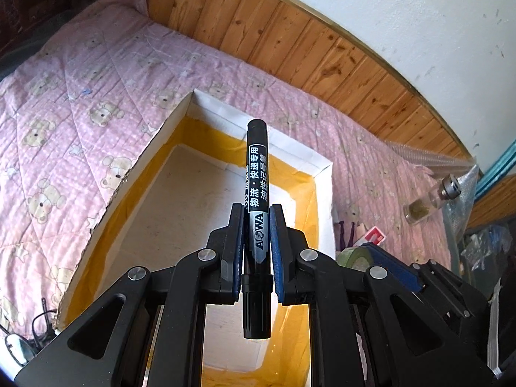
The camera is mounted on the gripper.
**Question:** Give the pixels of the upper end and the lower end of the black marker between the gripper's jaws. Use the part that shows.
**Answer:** 256,119 and 256,339

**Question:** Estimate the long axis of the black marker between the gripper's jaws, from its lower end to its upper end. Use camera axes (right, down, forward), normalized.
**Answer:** [0.00, -0.90, 0.44]

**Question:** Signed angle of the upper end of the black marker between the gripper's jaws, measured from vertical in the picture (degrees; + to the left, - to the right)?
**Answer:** 0

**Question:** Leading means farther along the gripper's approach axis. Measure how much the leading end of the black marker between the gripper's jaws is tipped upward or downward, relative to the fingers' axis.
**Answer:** Upward by 38°.

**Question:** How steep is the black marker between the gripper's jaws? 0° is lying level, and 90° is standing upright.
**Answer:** 2°.

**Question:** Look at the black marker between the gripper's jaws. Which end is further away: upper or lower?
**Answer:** The upper end.

